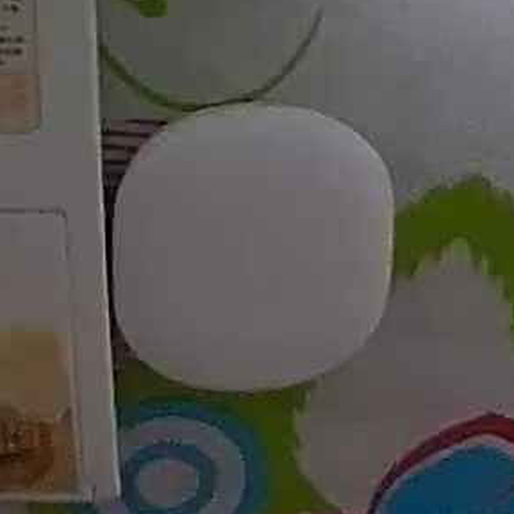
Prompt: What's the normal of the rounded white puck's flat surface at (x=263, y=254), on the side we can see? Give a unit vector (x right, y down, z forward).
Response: (0.11, 0.31, -0.95)

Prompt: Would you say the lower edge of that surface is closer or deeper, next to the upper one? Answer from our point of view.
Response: Deeper.

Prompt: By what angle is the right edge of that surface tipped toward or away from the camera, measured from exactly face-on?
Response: Away from the camera by 7°.

